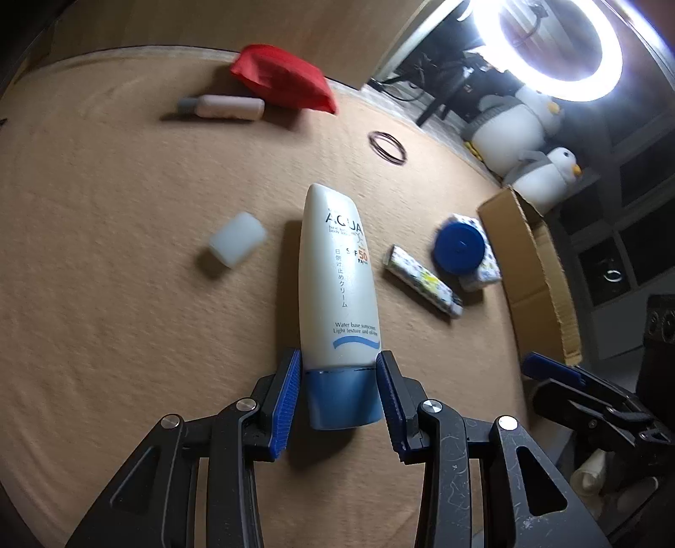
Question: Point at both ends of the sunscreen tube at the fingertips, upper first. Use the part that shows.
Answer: <329, 182> and <343, 428>

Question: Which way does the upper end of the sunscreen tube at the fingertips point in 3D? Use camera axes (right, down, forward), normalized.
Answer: [-0.06, -0.91, 0.41]

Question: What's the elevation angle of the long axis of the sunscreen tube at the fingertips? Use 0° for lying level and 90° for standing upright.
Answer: 0 degrees

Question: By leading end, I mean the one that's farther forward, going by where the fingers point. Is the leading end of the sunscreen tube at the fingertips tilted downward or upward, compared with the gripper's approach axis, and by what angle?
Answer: up by 53 degrees

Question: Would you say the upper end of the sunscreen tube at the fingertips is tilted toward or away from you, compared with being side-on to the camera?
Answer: away

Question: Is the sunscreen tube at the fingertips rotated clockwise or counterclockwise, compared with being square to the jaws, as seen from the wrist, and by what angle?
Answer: CCW by 4 degrees

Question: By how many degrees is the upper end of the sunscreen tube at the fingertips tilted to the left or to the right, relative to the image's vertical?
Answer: left by 3 degrees

